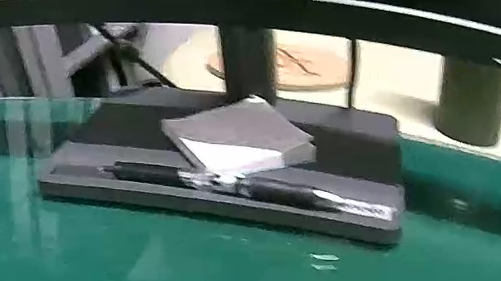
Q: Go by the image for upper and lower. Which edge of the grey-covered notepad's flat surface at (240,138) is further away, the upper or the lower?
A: the upper edge
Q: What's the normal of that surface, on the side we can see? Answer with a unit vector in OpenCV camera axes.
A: (-0.02, -0.87, -0.49)
